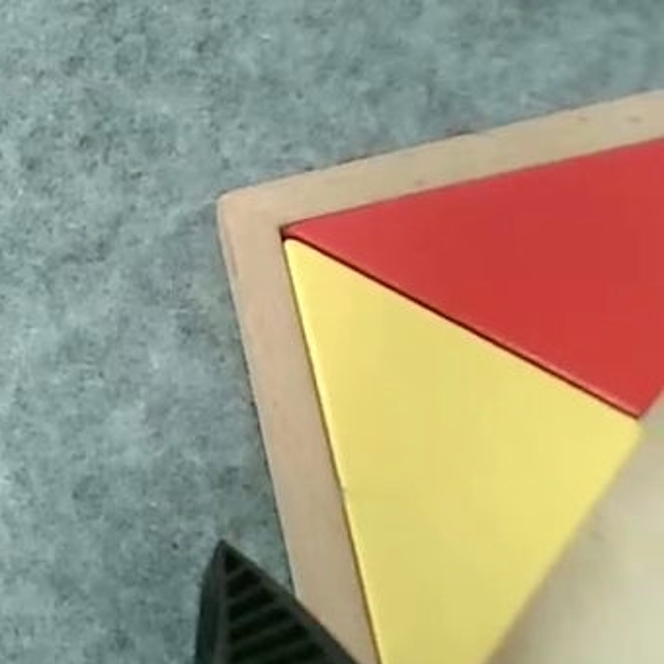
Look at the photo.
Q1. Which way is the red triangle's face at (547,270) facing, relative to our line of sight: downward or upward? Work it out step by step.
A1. Normal (right, down, forward): [0.11, -0.38, -0.92]
Result: Up.

